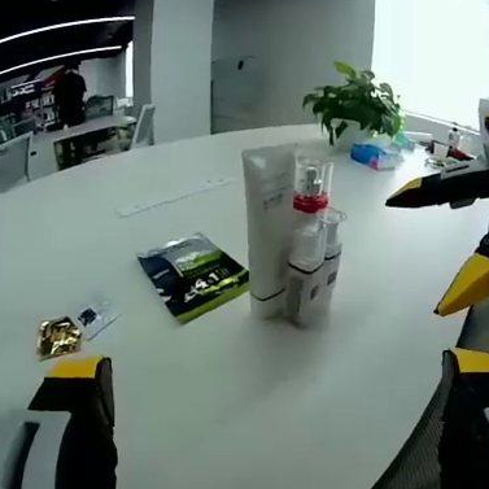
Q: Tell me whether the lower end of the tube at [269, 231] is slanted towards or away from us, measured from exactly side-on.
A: Away.
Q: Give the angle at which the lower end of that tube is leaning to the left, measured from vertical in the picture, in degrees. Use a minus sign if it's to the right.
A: 3
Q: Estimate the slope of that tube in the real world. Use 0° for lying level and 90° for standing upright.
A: 86 degrees.
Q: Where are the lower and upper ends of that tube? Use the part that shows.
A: [265, 318] and [274, 143]
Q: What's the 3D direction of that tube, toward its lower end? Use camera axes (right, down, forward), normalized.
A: x=0.00, y=0.87, z=0.49
